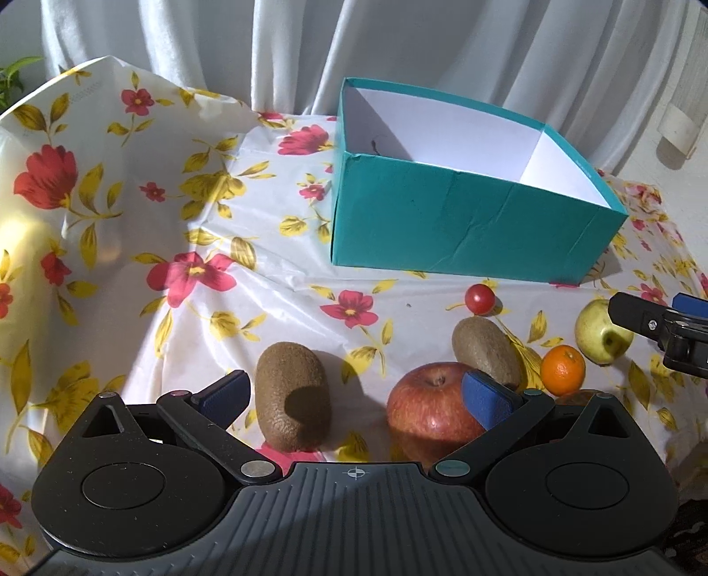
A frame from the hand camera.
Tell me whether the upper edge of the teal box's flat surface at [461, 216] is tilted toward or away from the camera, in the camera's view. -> toward the camera
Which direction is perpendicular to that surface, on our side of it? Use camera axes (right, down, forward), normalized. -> [0.01, 0.78, -0.62]
